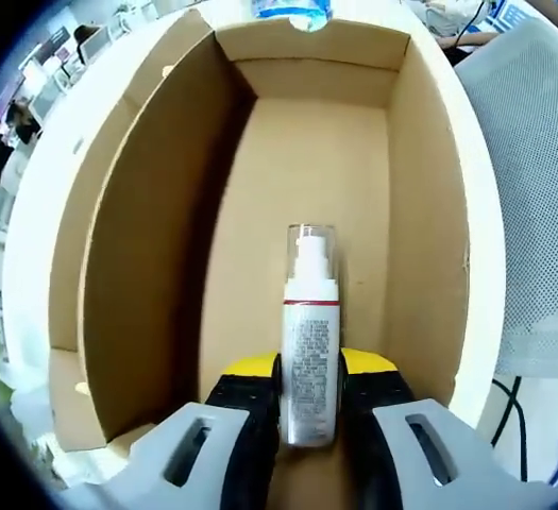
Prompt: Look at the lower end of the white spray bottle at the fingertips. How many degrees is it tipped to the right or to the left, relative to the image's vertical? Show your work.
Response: Ends: lower (311,447); upper (311,224)
Result: 0 degrees

